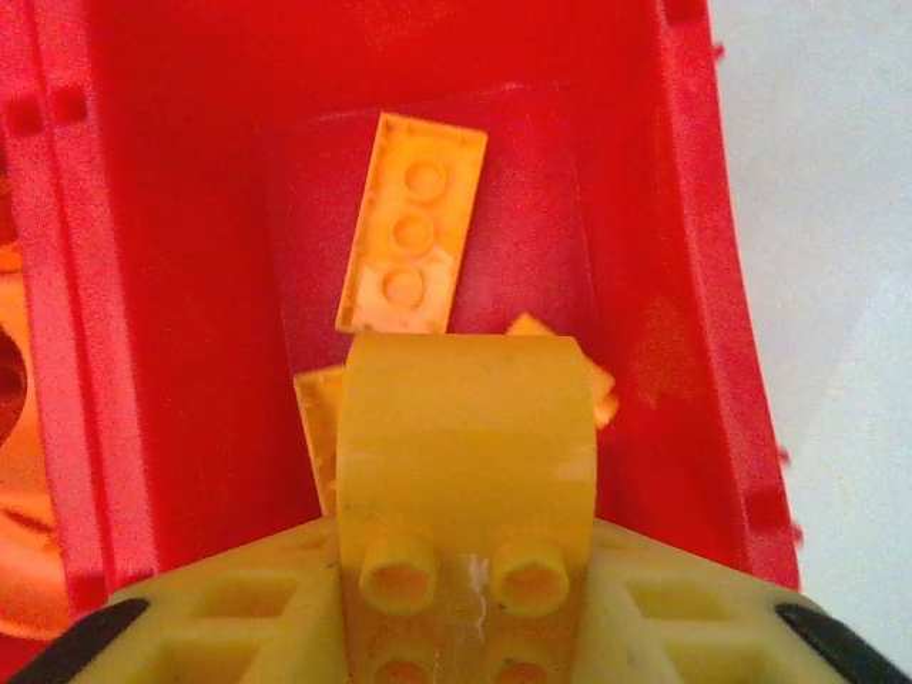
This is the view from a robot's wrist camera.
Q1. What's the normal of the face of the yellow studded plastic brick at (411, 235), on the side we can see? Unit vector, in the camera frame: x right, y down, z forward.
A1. x=0.00, y=-0.01, z=-1.00

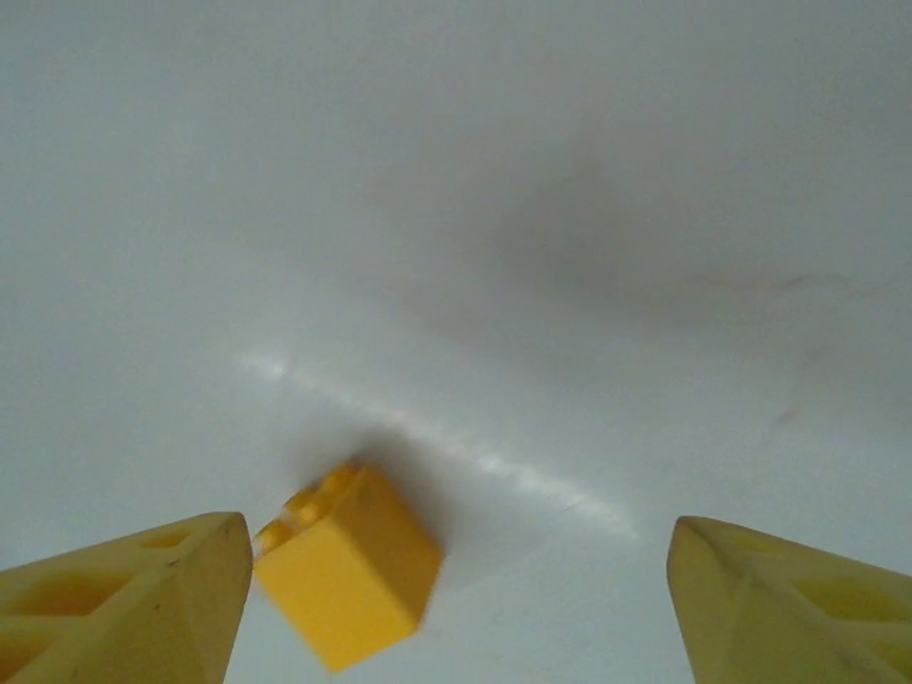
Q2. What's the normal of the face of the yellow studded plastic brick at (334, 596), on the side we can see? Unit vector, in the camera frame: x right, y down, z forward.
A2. x=-0.18, y=0.22, z=-0.96

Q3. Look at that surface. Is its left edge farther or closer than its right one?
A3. farther

